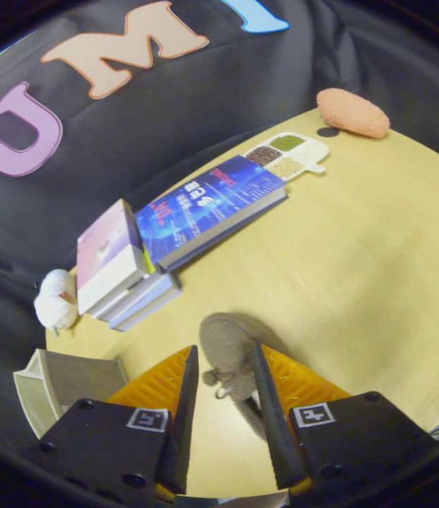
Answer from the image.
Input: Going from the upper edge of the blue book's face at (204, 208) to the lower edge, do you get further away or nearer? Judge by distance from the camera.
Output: nearer
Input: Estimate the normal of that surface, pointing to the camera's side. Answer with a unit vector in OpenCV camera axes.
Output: x=-0.35, y=-0.54, z=-0.76
